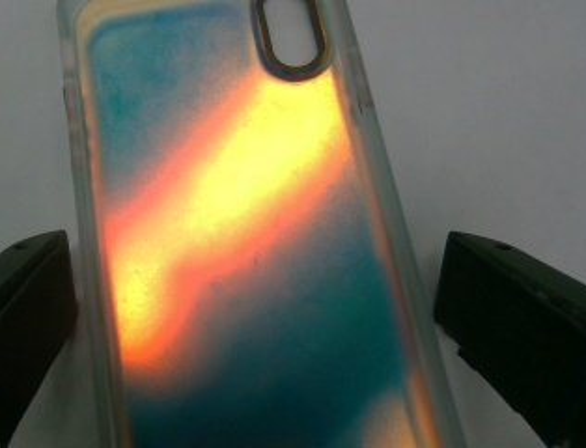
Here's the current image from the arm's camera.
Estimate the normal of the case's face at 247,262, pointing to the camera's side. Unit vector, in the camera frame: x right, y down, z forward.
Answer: (0.15, -0.17, -0.97)
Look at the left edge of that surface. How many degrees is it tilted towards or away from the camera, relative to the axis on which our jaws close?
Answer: Away by 2°.
